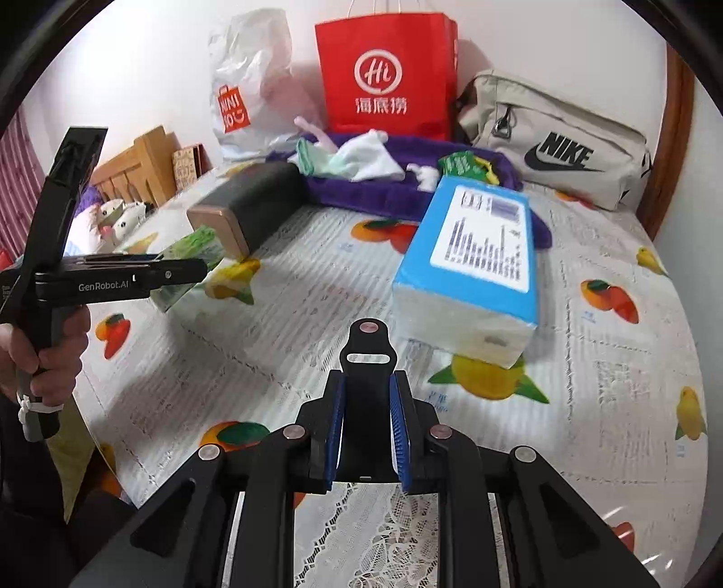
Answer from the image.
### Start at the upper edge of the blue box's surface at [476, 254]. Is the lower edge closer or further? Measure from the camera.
closer

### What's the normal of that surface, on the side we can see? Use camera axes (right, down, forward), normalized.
x=-0.08, y=-0.65, z=-0.76

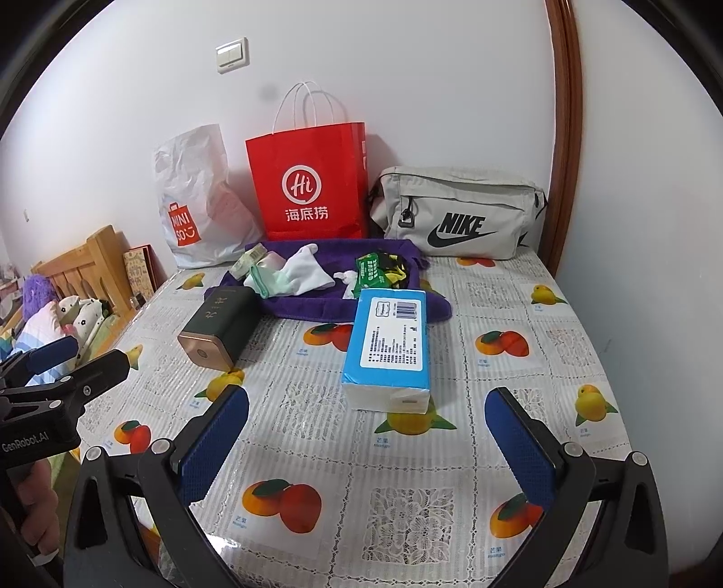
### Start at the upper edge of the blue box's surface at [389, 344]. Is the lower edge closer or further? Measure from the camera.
closer

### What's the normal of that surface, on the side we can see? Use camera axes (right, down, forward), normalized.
x=-0.06, y=-0.79, z=-0.61

